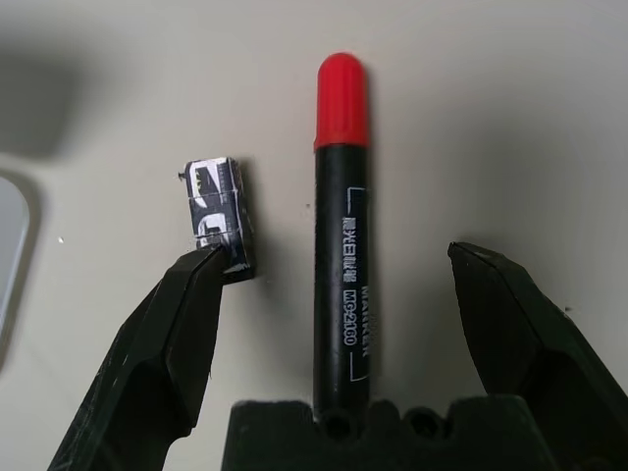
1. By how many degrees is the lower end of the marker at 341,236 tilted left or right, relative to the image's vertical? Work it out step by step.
Ends: lower 342,418; upper 340,53
Result: 0 degrees
